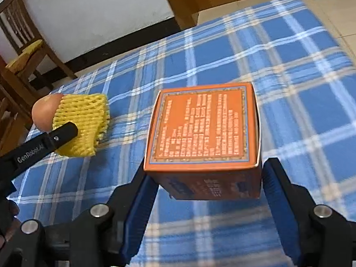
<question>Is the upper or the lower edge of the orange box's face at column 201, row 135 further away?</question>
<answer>the upper edge</answer>
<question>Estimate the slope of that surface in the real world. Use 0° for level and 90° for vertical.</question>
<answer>12 degrees</answer>
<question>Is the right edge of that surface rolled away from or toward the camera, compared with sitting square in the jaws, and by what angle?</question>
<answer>toward the camera by 12 degrees</answer>
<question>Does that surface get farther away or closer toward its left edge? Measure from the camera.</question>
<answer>farther away</answer>
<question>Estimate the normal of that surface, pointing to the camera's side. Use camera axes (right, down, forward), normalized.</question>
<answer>(-0.30, -0.46, -0.83)</answer>
